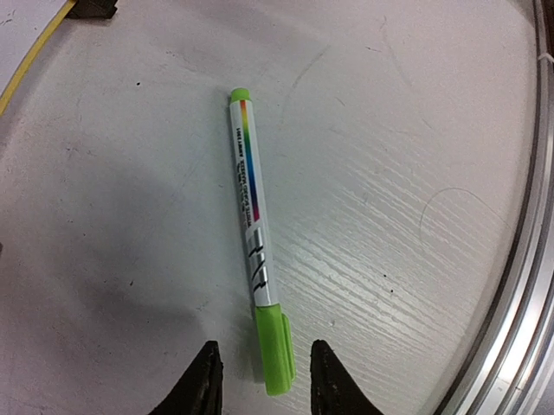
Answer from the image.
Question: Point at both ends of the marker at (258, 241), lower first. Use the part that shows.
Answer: (283, 394) and (236, 89)

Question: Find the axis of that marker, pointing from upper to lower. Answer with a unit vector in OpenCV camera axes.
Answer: (0.16, 0.98, -0.15)

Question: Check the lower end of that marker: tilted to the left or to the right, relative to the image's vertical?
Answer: To the right

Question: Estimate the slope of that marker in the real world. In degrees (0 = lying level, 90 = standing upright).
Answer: 1 degree

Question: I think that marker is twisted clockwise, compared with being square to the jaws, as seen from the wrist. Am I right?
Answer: No

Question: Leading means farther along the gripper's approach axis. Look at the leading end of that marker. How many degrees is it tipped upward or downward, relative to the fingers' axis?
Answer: Upward by 55 degrees

